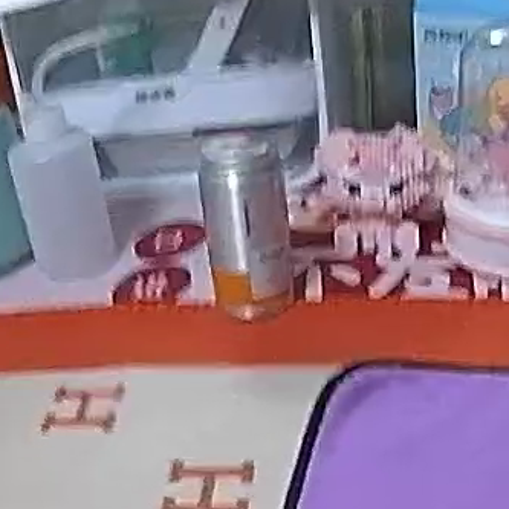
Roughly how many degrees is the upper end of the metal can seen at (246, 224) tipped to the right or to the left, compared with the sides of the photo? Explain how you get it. Ends: upper (237, 131); lower (255, 317)
Result: to the left by 5 degrees
